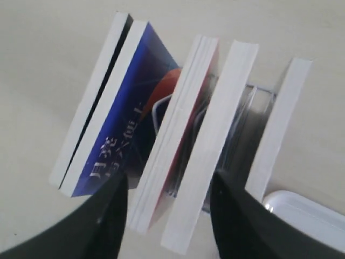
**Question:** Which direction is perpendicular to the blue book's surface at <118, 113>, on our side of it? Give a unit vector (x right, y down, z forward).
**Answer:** [0.89, 0.33, -0.31]

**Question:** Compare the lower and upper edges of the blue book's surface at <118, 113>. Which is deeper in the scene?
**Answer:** lower

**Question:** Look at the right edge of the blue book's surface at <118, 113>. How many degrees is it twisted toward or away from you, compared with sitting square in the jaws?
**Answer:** 63 deg away

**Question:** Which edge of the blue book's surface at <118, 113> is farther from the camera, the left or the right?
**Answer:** right

